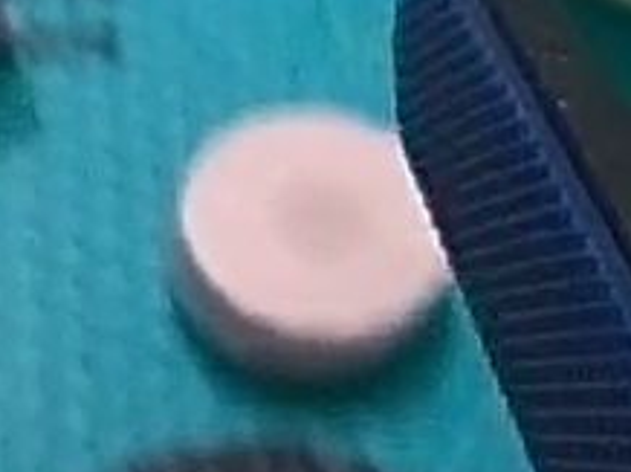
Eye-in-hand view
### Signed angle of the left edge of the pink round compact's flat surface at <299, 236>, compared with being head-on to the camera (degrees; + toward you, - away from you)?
12

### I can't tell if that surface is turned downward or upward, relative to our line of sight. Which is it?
up

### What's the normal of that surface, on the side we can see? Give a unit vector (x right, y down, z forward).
x=0.19, y=-0.53, z=-0.82

